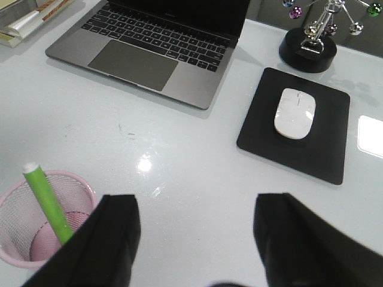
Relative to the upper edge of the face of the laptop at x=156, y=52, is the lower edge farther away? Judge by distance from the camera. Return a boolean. False
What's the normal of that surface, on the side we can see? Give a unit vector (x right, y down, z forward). x=0.11, y=-0.56, z=-0.82
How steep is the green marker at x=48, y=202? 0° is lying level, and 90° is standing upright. 58 degrees
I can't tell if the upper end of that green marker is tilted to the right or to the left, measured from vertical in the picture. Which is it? Left
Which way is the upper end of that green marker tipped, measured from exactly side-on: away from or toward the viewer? Toward
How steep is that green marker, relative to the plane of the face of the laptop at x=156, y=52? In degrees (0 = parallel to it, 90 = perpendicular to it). 59 degrees
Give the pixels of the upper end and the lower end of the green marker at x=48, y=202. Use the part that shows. x=28, y=163 and x=68, y=241
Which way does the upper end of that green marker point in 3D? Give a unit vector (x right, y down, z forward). x=-0.17, y=-0.86, z=-0.48
